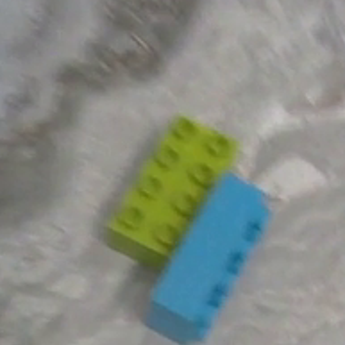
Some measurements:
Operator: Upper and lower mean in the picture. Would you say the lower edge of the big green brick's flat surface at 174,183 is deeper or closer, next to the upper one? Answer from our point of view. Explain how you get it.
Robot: Normal (right, down, forward): [0.05, -0.51, -0.86]
Result: closer
